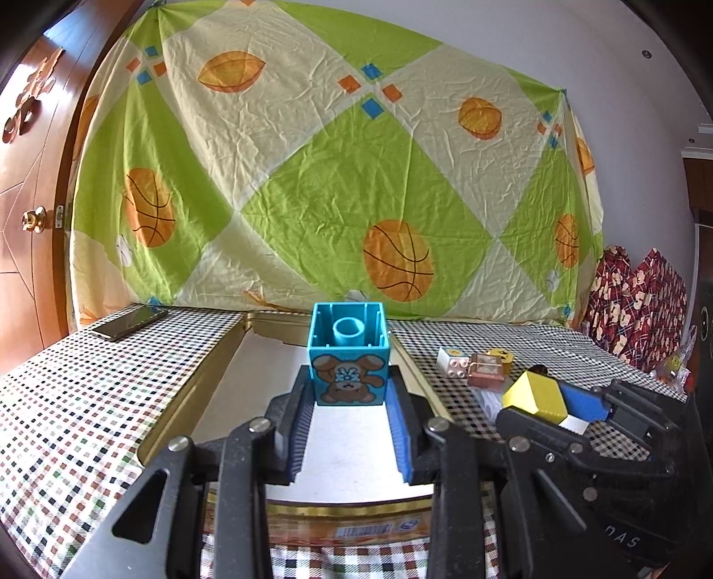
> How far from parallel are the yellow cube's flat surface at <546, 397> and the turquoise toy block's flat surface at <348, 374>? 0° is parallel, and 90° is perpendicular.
83 degrees.
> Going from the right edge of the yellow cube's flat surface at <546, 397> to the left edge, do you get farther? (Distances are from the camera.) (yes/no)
No.
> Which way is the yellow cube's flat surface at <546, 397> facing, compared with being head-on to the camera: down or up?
Up.
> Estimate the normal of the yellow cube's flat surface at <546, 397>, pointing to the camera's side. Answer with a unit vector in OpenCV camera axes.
[0.26, -0.80, -0.54]
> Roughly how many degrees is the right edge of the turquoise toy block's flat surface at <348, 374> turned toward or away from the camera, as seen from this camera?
0 degrees.
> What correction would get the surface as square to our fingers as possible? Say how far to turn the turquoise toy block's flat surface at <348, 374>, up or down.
Turn it 15 degrees up.
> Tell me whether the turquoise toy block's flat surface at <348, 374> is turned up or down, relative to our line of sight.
Down.
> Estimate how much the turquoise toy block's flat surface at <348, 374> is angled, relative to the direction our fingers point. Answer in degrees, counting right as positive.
-1
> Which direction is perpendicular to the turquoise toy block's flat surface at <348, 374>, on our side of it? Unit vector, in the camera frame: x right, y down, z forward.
[0.02, 0.46, -0.89]
